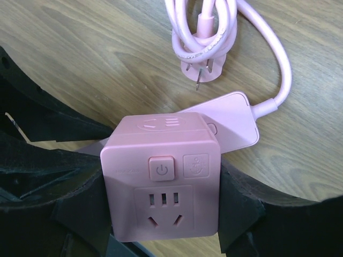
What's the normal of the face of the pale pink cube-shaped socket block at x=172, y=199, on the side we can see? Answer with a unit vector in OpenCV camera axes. x=0.03, y=0.24, z=-0.97
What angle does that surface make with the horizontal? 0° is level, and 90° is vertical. 22°
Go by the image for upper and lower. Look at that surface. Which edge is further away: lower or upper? lower
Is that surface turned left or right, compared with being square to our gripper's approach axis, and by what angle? 3° right
